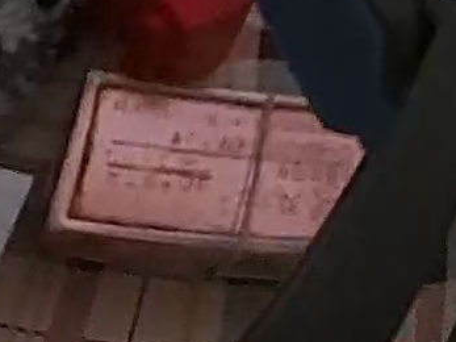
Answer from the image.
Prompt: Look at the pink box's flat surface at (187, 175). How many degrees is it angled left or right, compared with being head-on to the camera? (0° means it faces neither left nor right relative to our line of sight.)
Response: right by 18 degrees

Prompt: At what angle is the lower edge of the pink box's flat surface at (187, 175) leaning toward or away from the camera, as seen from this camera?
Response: toward by 25 degrees

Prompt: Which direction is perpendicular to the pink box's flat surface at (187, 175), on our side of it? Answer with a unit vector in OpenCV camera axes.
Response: [0.32, -0.41, -0.86]

